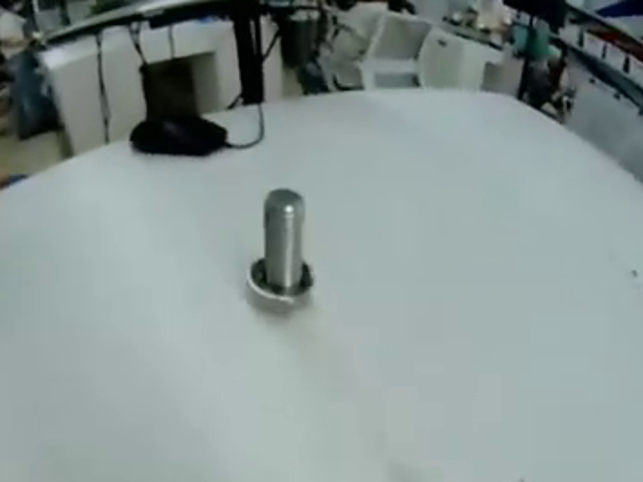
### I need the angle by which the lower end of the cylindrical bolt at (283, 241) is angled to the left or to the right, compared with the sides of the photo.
0°

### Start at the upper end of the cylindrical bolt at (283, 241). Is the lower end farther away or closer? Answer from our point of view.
farther away

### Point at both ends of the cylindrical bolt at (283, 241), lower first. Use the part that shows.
(283, 292) and (283, 189)

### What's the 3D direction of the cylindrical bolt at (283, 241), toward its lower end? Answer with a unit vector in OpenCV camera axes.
(-0.08, 0.81, 0.58)

